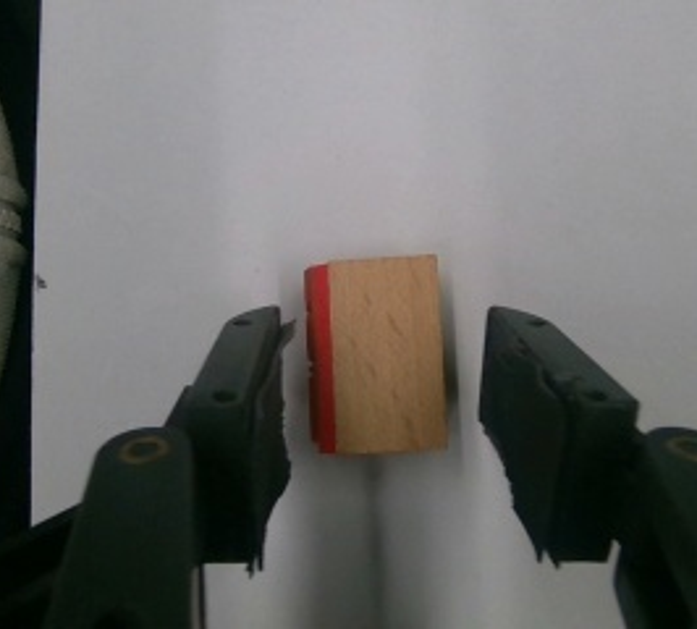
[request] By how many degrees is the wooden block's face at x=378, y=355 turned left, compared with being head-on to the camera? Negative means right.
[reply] 0
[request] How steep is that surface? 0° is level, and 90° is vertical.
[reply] 2 degrees
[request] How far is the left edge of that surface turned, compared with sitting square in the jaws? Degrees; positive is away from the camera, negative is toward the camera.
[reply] 5
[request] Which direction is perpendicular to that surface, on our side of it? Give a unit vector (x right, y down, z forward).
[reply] (-0.05, -0.10, -0.99)
